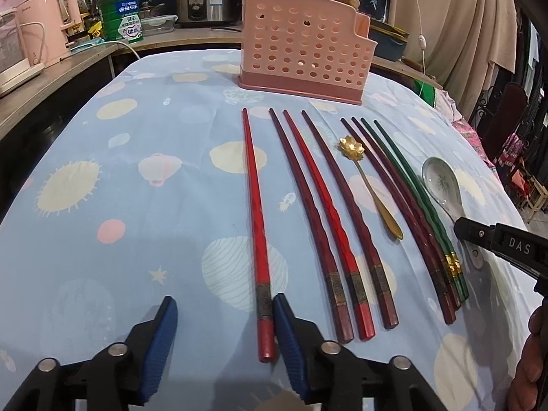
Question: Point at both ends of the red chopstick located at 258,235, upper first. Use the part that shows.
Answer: 244,108 and 266,362

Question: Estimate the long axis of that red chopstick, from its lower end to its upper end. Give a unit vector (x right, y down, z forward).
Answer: (-0.12, -0.73, 0.67)

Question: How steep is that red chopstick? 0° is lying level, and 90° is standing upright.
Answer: 0 degrees.

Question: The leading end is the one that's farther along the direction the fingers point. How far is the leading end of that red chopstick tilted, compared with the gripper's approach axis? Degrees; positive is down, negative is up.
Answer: -39

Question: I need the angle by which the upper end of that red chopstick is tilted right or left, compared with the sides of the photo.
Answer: 5 degrees left.

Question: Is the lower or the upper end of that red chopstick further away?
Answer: Upper.

